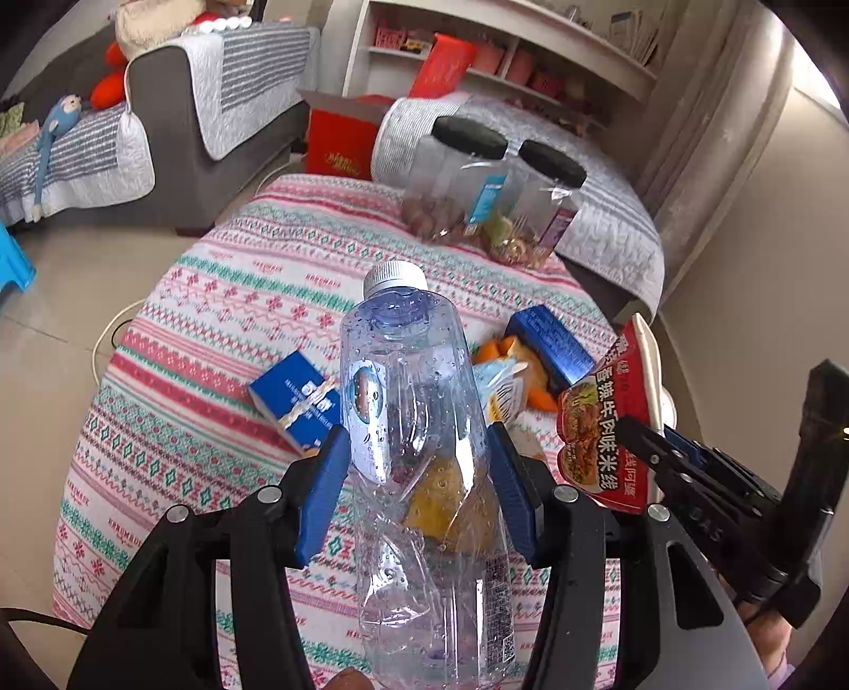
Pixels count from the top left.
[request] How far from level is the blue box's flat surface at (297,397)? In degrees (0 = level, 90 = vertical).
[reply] 2 degrees
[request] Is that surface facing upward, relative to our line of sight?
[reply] yes
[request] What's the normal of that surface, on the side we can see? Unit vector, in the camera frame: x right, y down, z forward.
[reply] x=0.29, y=-0.55, z=-0.78
